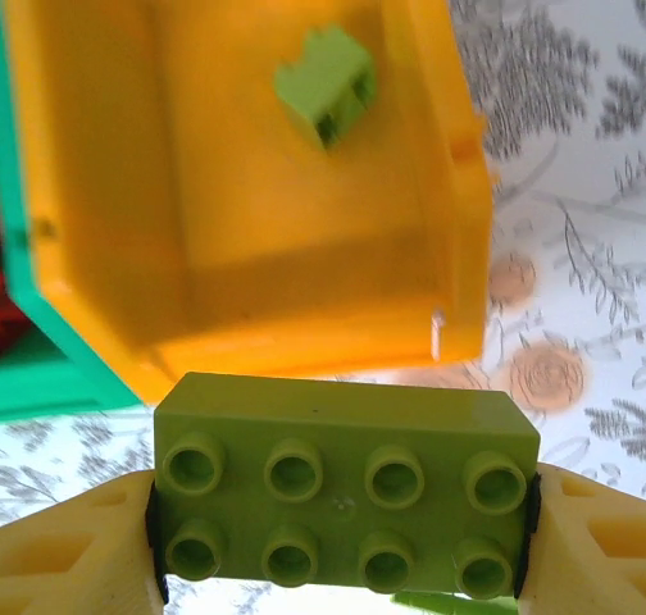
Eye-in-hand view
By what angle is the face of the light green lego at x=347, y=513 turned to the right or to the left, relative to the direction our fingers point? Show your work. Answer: Normal (right, down, forward): (-0.04, 0.21, -0.98)
Fingers: (0.01, -0.42, 0.91)
Result: 2° left
